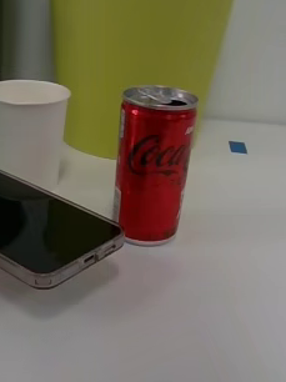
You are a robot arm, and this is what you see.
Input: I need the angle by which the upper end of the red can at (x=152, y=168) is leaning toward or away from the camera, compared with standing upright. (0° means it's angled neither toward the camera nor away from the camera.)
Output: 2° toward the camera.
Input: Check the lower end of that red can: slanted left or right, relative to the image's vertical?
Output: Left.
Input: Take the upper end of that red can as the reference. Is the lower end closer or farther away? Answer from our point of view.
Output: Farther away.
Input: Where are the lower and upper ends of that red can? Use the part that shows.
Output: (x=139, y=243) and (x=165, y=86)
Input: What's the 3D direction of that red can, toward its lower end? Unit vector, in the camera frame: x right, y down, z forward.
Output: (-0.14, 0.89, 0.44)
